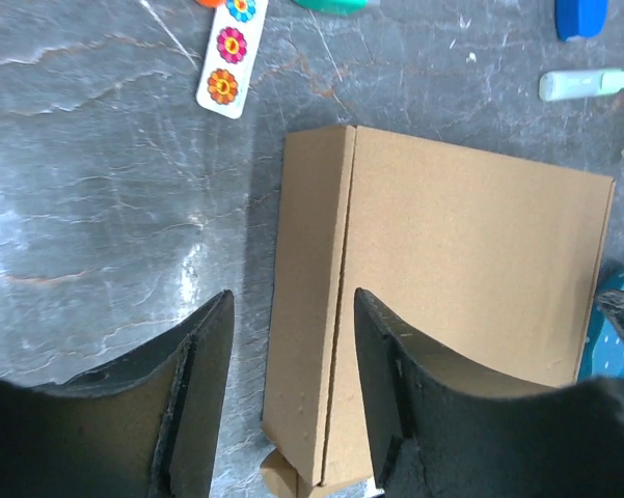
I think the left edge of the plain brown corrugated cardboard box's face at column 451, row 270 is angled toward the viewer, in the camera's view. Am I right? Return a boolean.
True
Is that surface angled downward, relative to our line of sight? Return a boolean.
True
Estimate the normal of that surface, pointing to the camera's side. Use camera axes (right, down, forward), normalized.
(0.53, 0.16, -0.83)
